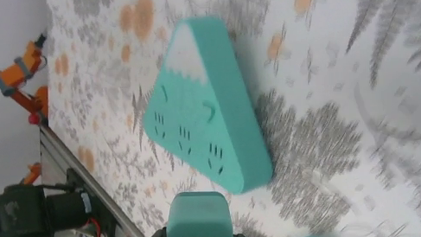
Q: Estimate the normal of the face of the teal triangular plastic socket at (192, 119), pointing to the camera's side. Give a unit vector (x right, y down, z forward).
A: x=-0.79, y=0.19, z=-0.59
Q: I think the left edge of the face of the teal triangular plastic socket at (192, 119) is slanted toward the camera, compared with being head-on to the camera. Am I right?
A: No.
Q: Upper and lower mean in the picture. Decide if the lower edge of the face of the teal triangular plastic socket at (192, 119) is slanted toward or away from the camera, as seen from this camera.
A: Away from the camera.
